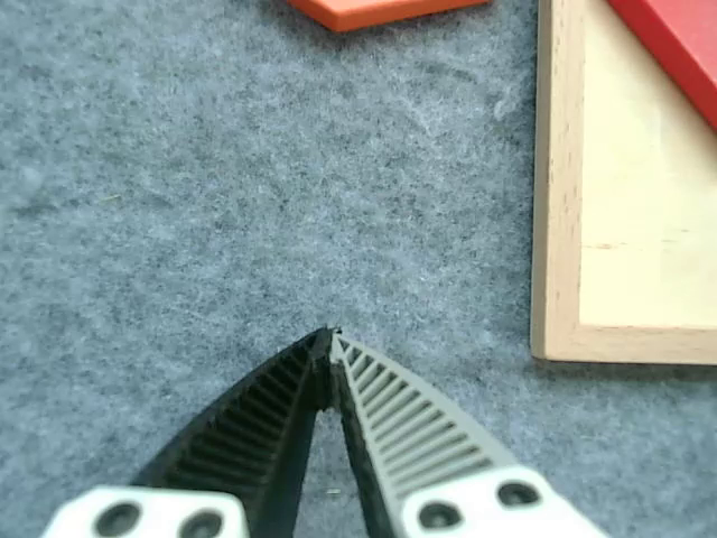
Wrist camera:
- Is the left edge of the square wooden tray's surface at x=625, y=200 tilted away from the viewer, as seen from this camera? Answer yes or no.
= No.
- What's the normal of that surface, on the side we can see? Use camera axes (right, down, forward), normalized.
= (0.09, -0.05, -0.99)
